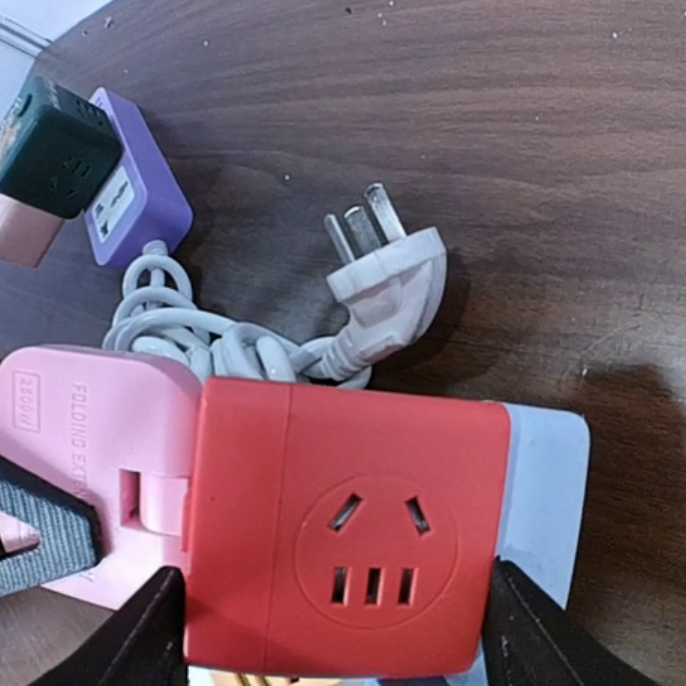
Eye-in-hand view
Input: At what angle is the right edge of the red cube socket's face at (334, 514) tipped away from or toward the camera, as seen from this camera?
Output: Away from the camera by 8°.
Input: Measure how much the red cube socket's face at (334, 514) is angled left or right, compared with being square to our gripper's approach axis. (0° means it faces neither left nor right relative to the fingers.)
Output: Right by 10°.
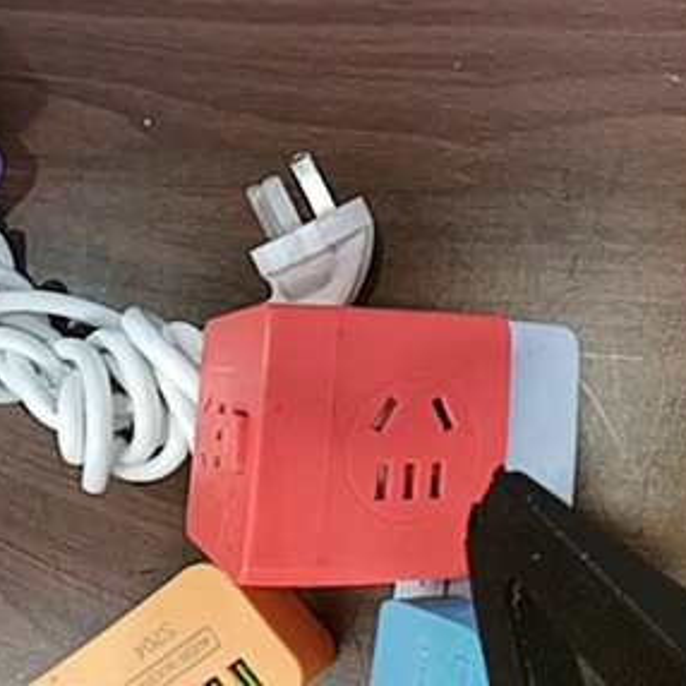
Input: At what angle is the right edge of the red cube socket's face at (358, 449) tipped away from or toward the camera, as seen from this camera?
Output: Away from the camera by 23°.
